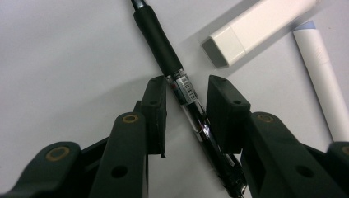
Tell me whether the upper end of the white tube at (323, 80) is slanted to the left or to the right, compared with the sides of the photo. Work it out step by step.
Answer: Ends: upper (303, 24); lower (346, 140)
Result: left
